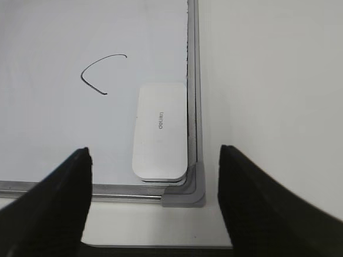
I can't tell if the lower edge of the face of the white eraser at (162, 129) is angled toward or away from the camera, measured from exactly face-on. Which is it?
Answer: toward
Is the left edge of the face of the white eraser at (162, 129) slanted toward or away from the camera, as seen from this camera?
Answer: away
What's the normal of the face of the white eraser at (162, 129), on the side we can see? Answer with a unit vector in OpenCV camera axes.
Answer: x=-0.11, y=-0.51, z=-0.86
